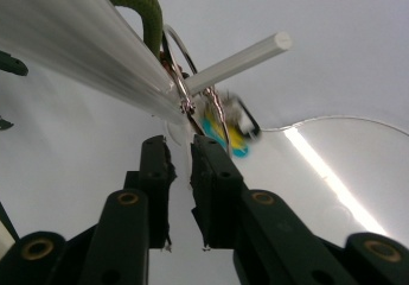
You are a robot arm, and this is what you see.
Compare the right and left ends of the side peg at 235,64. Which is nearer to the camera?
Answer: Right
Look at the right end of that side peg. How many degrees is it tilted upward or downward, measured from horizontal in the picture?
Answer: 25° up
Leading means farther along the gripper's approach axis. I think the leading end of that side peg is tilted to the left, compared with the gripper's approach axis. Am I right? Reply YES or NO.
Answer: YES
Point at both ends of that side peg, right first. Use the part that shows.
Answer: 291,38 and 187,87
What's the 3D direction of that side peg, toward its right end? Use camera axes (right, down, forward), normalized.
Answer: x=0.77, y=-0.19, z=-0.61
